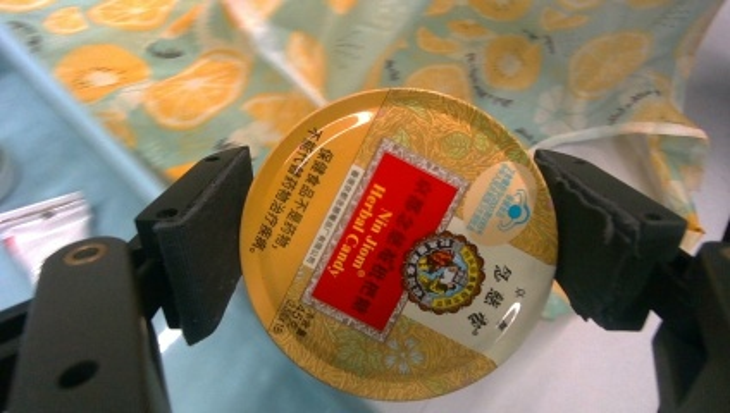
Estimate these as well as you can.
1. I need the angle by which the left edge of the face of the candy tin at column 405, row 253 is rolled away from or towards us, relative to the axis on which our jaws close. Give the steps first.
Normal (right, down, forward): x=-0.02, y=0.08, z=-1.00
Line between the fingertips: x=1.00, y=0.00, z=0.00
Result: 1 deg away
